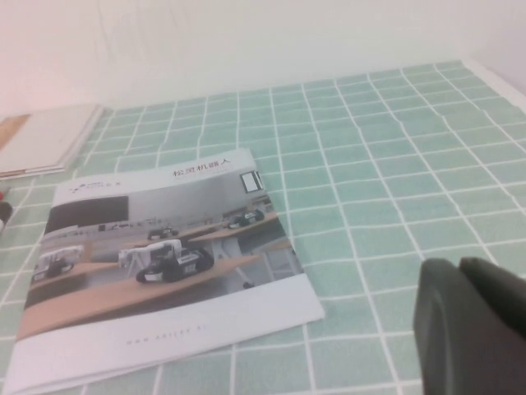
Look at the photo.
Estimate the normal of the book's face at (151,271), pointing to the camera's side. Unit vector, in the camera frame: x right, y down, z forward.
x=-0.11, y=-0.85, z=-0.51

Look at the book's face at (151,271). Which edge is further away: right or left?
the left edge

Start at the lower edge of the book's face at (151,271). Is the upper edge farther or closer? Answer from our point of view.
farther

